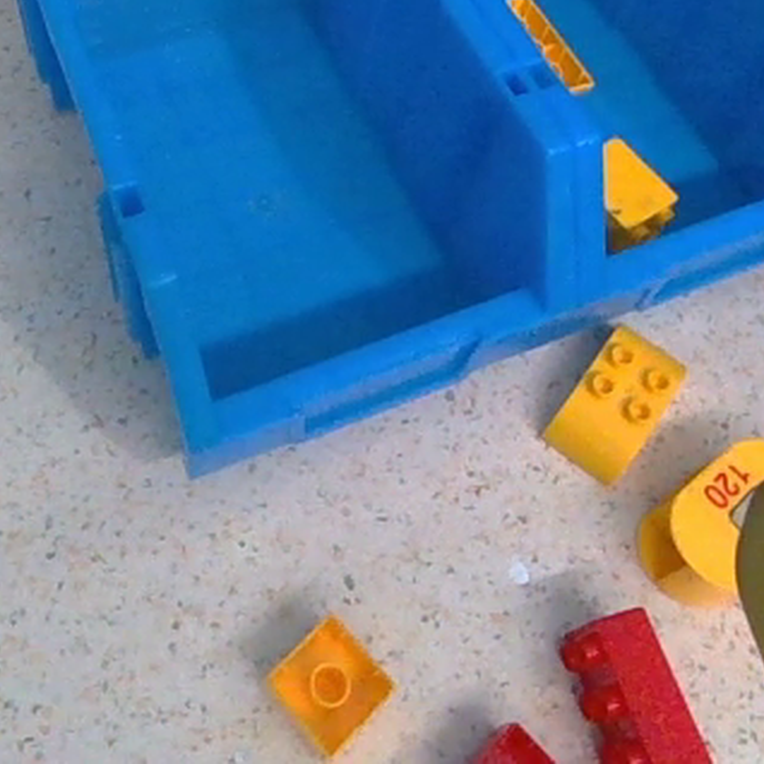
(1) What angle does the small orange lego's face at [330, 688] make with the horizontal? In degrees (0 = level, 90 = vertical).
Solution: 4 degrees
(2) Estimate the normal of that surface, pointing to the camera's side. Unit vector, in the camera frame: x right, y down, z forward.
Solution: (0.19, -0.30, -0.93)
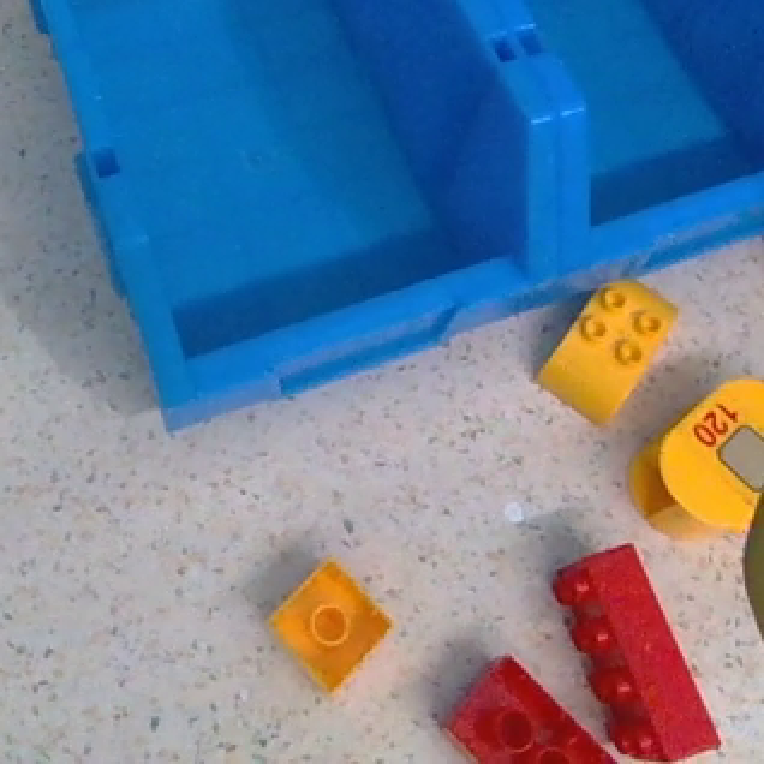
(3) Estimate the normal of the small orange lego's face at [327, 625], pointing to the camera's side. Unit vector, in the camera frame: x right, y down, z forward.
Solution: (0.19, -0.20, -0.96)
